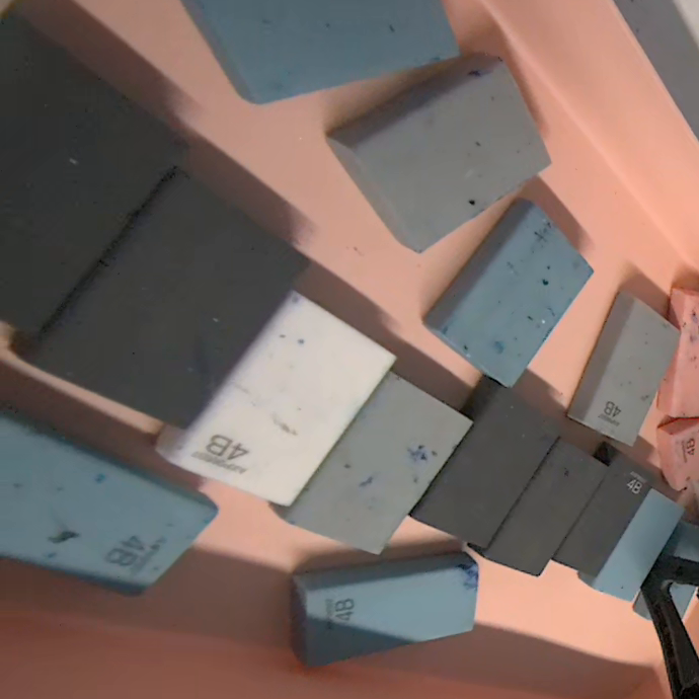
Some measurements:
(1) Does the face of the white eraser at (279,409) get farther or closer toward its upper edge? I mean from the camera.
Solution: closer
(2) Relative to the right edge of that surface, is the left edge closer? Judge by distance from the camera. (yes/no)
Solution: yes
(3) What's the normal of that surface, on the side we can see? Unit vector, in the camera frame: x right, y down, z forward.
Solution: (0.37, 0.28, -0.89)
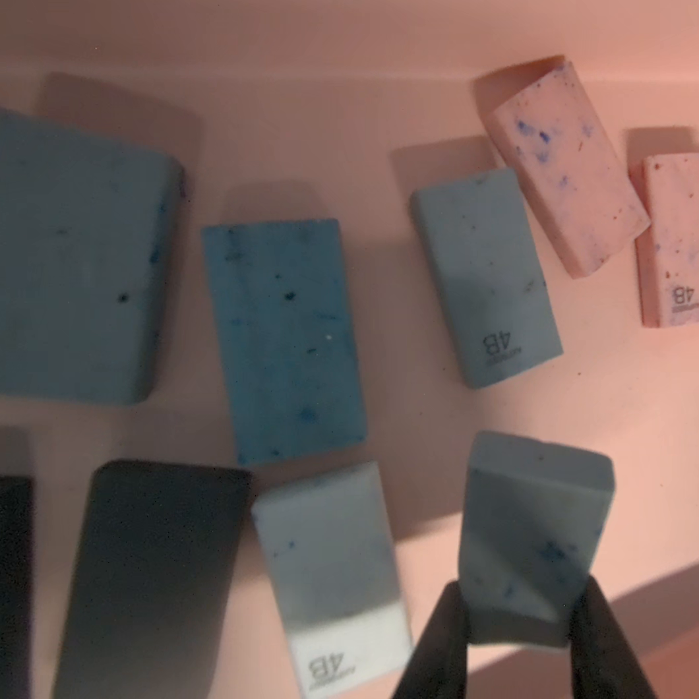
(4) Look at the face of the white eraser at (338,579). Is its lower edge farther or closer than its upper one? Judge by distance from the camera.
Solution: farther
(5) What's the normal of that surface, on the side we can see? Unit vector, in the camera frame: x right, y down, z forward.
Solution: (-0.01, 0.10, -1.00)
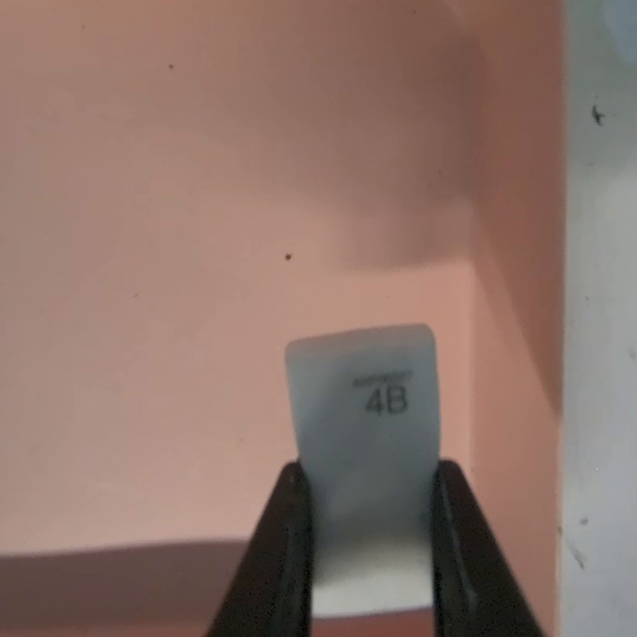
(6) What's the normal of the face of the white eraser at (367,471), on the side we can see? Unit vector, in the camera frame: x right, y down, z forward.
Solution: (0.01, 0.22, -0.98)
